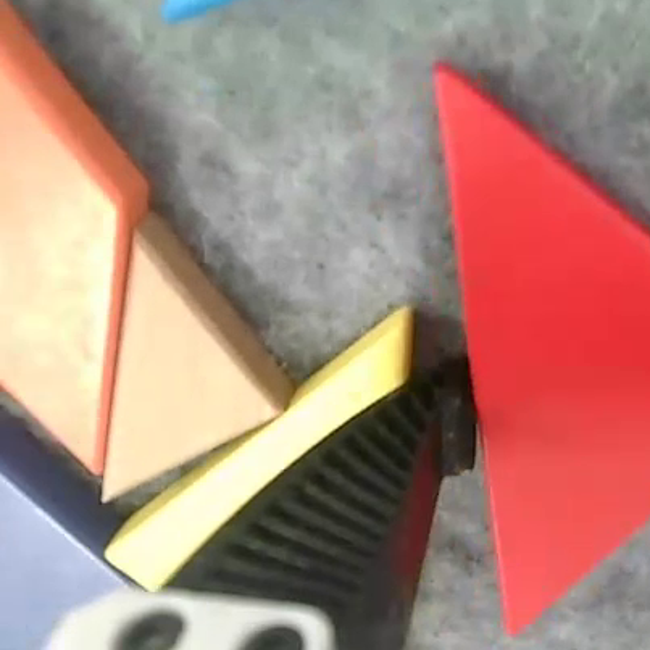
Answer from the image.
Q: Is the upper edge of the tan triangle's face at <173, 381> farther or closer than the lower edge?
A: closer
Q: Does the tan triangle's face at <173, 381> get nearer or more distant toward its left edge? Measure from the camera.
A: more distant
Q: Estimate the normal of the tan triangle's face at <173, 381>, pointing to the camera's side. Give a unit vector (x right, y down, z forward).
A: x=-0.23, y=0.50, z=-0.84
